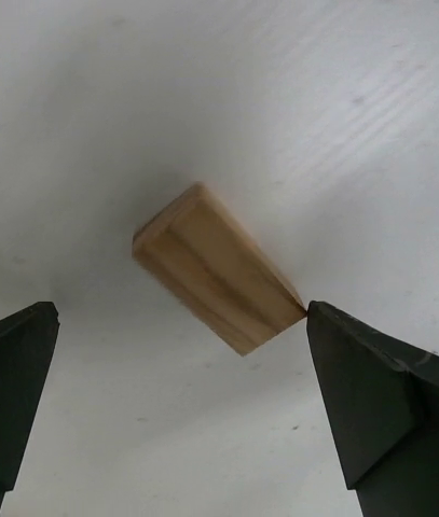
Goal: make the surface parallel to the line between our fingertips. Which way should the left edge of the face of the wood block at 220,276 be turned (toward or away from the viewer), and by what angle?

Turn it away from the viewer by 3°

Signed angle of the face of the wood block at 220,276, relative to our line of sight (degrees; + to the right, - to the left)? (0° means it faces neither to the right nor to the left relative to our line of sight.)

7

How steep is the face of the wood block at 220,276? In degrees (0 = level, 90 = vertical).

2°

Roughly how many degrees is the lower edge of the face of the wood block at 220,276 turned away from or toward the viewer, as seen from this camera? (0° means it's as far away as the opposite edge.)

Away from the viewer by 32°

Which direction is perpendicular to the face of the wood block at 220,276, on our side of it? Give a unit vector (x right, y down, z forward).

[0.10, 0.49, -0.87]

